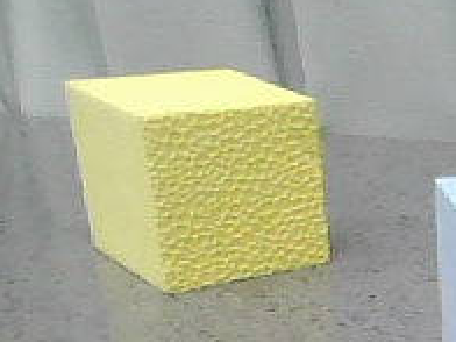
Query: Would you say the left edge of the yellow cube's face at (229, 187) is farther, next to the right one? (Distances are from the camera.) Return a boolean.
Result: false
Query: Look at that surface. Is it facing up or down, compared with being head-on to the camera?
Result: down
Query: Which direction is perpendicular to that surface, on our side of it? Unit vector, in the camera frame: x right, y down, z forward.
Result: (0.42, 0.21, -0.88)
